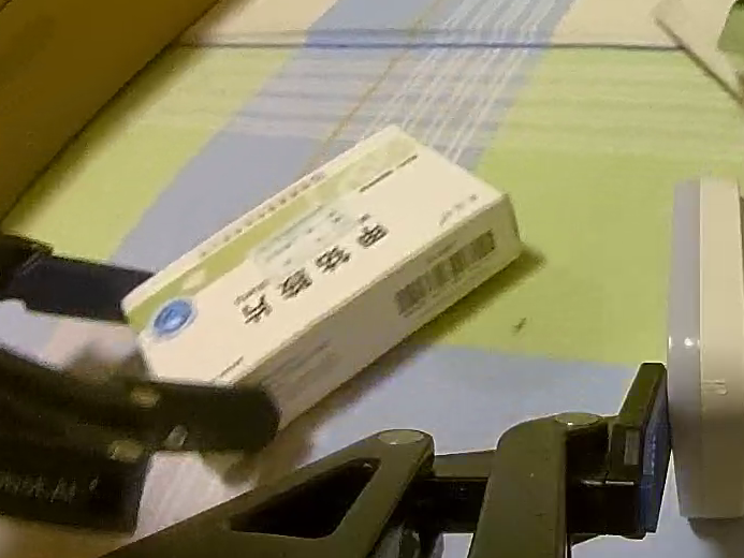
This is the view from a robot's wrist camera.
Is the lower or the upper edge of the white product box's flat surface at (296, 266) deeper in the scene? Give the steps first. Normal (right, down, forward): [-0.31, -0.70, -0.65]
Result: The upper edge
